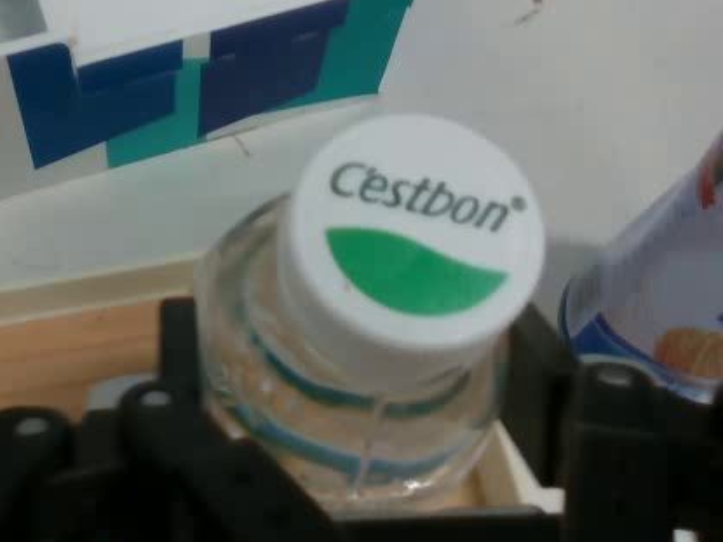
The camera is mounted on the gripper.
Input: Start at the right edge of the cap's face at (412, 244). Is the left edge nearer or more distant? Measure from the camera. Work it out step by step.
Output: Normal (right, down, forward): [0.14, -0.43, -0.89]
Result: Nearer
